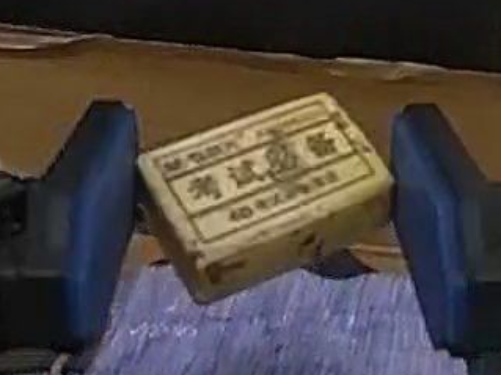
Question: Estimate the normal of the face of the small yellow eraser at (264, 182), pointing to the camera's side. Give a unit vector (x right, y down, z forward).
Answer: x=0.02, y=-0.64, z=-0.77

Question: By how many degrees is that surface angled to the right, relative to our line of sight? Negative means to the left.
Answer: 2

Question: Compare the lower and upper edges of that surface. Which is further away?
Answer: the upper edge

